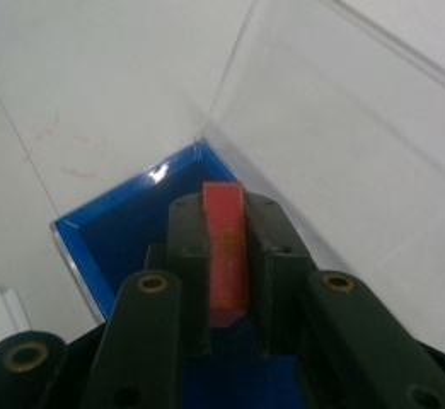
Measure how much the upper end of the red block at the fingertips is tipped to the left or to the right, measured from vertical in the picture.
To the left by 4°.

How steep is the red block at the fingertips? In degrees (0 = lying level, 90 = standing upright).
0°.

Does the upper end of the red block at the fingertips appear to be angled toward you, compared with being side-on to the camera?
No.

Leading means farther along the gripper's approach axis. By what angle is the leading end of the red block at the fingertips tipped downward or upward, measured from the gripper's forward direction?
Upward by 43°.

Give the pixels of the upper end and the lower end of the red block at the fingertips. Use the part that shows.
(223,182) and (232,326)

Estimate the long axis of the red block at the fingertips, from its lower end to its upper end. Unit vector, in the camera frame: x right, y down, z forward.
x=-0.05, y=-0.88, z=0.48

